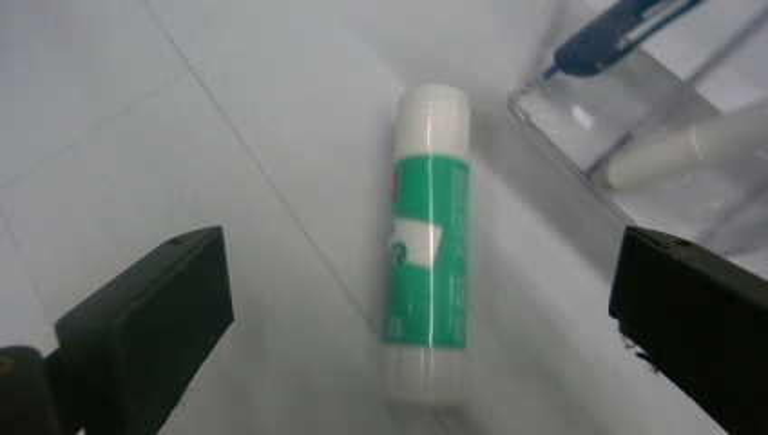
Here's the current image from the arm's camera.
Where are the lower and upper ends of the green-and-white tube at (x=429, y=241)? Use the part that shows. (x=419, y=403) and (x=437, y=86)
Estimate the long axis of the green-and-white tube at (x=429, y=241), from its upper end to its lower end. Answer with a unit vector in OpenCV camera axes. (-0.08, 0.96, -0.25)
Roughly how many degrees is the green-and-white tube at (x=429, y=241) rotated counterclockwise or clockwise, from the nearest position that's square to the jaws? 5° clockwise
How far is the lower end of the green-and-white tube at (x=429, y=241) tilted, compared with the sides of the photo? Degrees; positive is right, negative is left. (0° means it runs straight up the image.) -3
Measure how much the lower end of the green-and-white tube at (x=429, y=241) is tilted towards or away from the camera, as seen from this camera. 14° towards
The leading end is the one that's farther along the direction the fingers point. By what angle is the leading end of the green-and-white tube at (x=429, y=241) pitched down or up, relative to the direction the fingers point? 57° up
